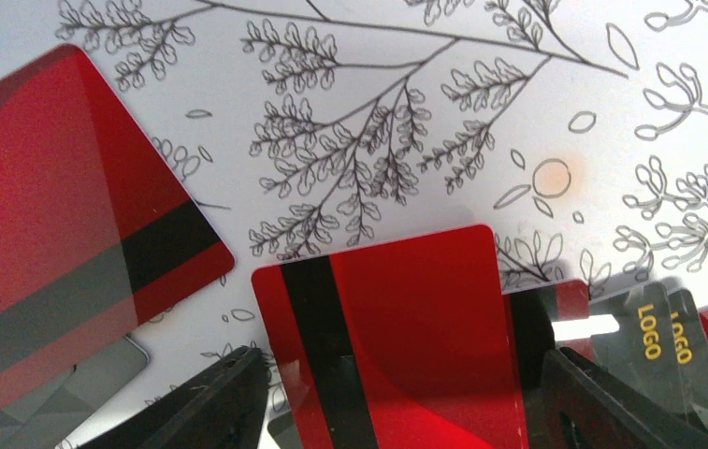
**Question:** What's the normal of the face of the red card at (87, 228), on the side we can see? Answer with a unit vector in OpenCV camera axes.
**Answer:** (-0.01, 0.24, -0.97)

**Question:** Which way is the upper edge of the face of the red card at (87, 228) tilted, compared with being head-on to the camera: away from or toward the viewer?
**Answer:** toward

